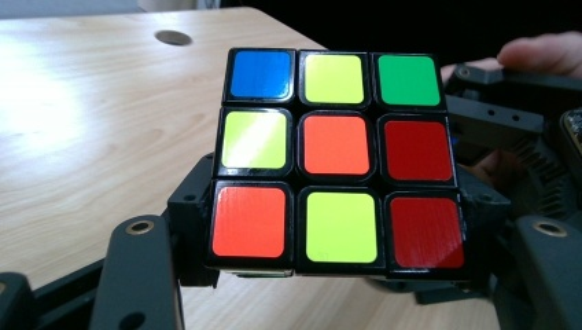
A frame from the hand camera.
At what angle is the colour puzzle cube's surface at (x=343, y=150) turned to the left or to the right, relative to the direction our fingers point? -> Left by 2°
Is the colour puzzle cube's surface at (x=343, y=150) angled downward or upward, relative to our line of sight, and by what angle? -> Up by 23°
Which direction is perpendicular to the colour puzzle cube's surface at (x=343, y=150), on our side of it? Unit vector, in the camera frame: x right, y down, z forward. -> (-0.02, -0.35, -0.94)
